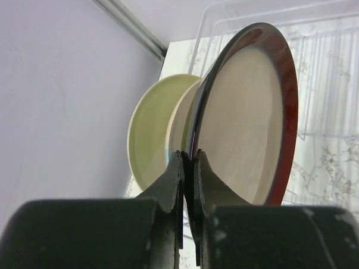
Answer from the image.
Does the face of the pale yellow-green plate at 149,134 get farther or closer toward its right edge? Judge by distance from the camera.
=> Farther.
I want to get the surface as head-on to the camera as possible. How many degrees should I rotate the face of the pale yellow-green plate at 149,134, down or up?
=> Turn it up by 2 degrees.
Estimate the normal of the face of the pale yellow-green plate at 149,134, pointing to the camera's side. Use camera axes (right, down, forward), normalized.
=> x=0.63, y=0.03, z=-0.78
